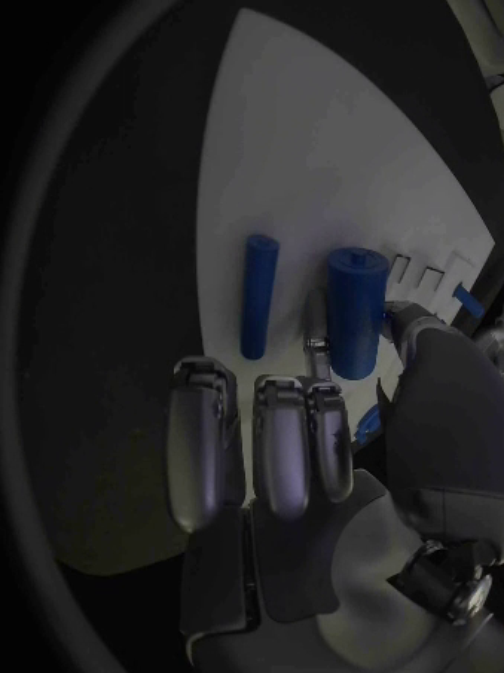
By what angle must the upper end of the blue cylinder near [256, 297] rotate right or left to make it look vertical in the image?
turn it 5 degrees left

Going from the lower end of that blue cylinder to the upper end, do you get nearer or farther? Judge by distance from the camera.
nearer

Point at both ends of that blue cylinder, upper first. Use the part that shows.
[264, 236] and [252, 359]

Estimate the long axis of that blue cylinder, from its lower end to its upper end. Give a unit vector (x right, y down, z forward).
(0.05, -0.78, -0.62)

